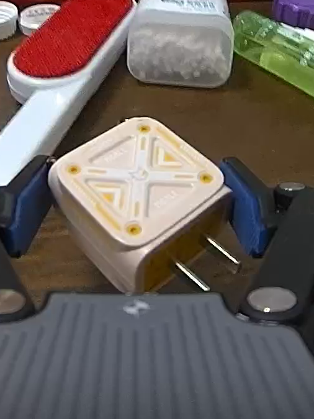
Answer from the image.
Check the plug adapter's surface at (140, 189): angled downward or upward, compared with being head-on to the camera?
upward
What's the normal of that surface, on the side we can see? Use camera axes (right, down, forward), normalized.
[0.03, -0.61, -0.79]
